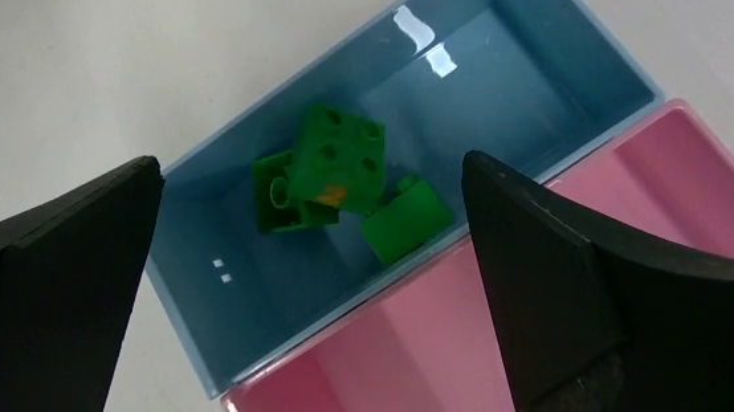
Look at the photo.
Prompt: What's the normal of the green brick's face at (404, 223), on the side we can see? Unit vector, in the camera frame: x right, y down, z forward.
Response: (-0.16, 0.03, -0.99)

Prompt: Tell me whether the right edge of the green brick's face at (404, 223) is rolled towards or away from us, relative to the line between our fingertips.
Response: Towards us

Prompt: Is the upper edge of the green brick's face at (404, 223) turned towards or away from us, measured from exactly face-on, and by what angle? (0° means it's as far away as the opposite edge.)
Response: 4° towards us

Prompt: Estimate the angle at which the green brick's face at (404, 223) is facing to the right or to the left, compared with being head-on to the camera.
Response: 5° to the left

